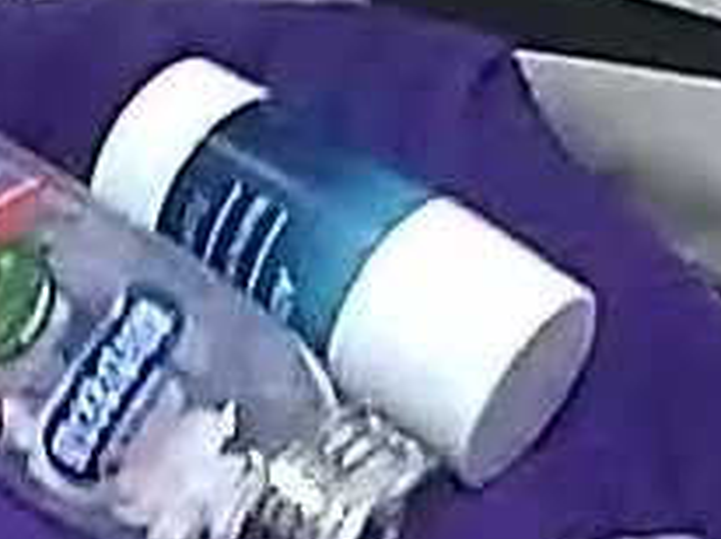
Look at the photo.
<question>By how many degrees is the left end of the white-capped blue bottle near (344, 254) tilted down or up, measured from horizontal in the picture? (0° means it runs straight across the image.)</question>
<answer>Up by 37°.</answer>
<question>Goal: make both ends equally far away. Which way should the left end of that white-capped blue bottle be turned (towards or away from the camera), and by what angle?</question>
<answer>Turn it towards the camera by 24°.</answer>
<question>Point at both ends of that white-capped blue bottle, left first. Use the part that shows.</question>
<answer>(128, 99) and (553, 418)</answer>
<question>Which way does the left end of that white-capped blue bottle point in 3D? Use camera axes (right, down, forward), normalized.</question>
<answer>x=-0.74, y=-0.56, z=0.38</answer>
